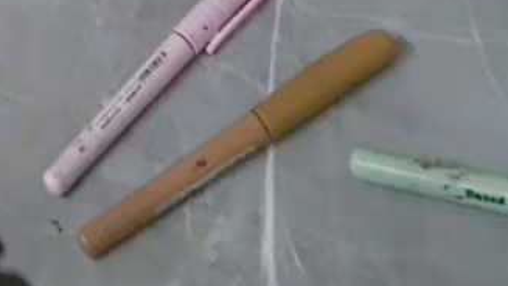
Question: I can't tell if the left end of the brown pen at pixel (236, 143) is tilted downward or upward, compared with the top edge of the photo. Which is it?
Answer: downward

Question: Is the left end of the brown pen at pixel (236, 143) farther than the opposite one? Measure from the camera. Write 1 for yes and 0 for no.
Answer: 0

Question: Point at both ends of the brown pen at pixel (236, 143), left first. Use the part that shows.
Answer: (82, 249) and (394, 34)

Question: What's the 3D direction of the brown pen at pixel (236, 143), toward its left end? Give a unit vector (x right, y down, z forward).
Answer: x=-0.81, y=0.55, z=-0.18

